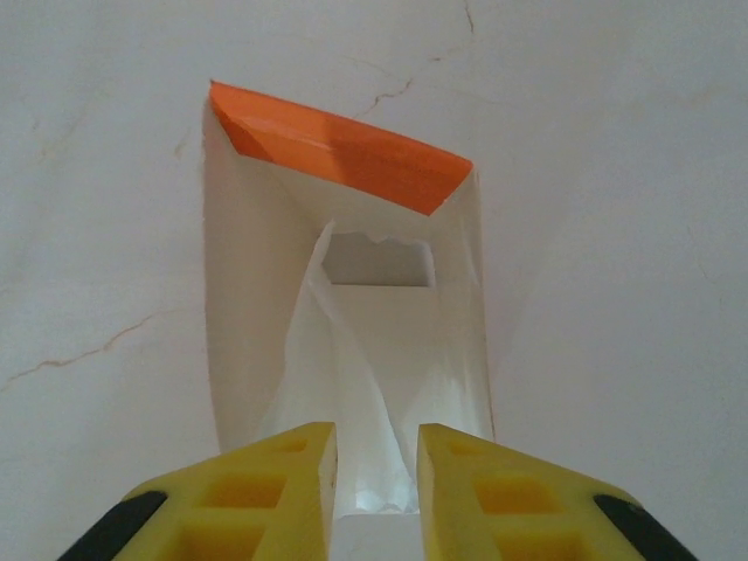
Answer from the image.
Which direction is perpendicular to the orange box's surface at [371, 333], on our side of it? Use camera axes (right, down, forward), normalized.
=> x=0.12, y=-0.09, z=-0.99
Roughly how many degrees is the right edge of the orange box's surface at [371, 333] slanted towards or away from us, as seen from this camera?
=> 7 degrees away
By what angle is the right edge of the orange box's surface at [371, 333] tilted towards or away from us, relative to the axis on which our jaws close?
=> 7 degrees away
